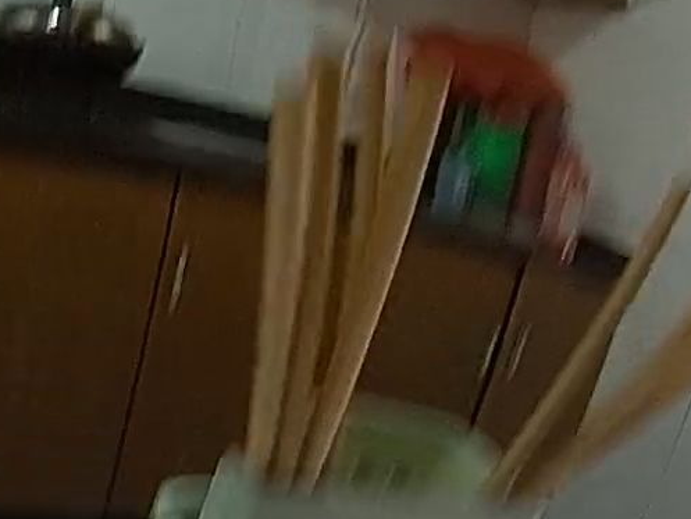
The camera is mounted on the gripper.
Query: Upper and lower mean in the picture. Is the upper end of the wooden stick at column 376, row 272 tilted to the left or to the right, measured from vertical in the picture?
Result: To the right
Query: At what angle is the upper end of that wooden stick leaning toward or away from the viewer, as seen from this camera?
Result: 41 deg toward the viewer
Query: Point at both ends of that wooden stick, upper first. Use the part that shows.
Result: column 432, row 62 and column 303, row 480
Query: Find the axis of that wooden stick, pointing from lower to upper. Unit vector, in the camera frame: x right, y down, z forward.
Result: [0.24, -0.76, -0.61]
